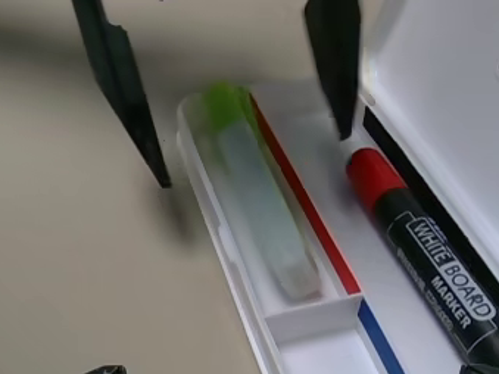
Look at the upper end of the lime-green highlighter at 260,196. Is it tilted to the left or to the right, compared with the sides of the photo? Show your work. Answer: Ends: upper 213,84; lower 303,299
Result: Left.
